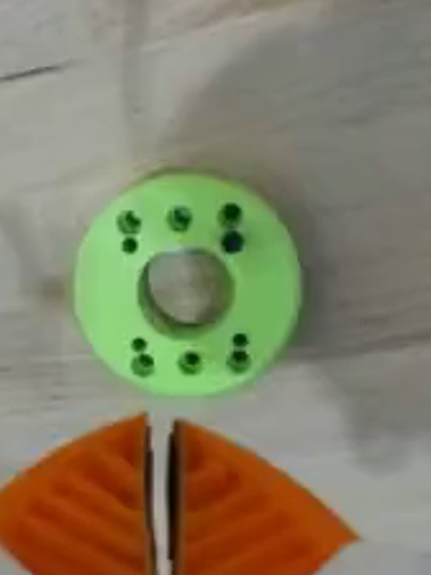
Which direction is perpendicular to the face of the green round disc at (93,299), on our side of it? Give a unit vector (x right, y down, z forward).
(-0.07, 0.23, -0.97)
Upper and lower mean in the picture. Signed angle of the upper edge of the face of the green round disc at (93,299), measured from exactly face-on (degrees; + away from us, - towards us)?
-14
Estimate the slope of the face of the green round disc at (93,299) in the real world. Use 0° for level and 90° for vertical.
0°.
